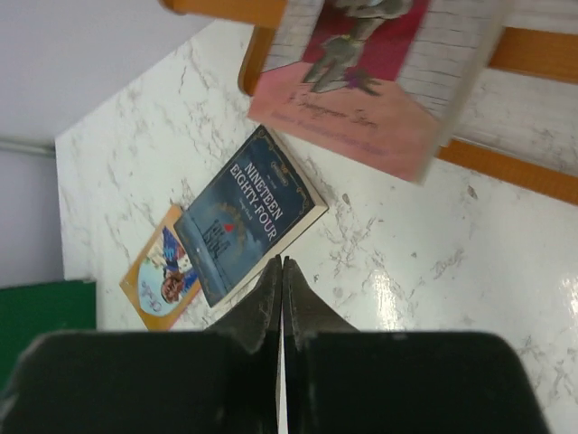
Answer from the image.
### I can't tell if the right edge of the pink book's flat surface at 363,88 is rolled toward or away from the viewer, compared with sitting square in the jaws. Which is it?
toward

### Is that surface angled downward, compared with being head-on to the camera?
no

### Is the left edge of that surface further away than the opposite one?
yes

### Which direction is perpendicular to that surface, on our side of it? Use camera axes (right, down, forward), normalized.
[-0.60, -0.11, -0.79]

